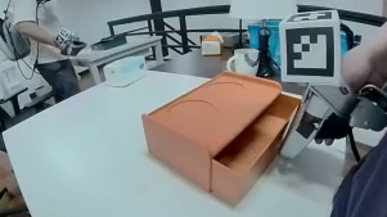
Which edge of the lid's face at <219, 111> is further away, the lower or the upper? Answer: upper
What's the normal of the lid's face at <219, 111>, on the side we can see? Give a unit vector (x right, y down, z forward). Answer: [-0.04, -0.85, -0.52]
